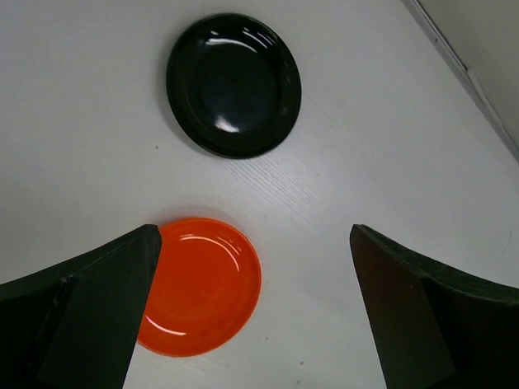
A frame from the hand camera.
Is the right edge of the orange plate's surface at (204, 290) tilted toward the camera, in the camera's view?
No.
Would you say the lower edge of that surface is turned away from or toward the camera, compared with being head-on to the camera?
Away from the camera.
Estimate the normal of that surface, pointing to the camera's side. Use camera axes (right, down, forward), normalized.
x=0.40, y=0.10, z=-0.91
